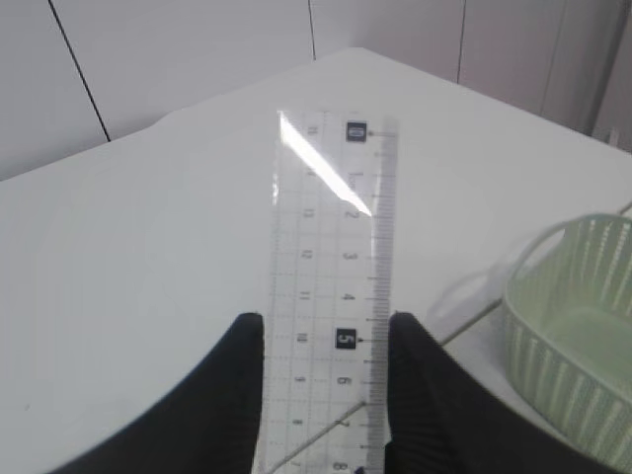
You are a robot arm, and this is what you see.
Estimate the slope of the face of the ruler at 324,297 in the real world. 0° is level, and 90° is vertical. 54°
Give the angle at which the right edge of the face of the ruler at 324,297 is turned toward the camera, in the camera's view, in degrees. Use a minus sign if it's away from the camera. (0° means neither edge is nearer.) 0
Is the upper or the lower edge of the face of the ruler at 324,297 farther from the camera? Lower
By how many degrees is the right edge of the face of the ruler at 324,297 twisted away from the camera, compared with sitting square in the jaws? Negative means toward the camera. -1
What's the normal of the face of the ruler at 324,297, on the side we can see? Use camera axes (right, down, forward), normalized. x=-0.02, y=0.10, z=-0.99
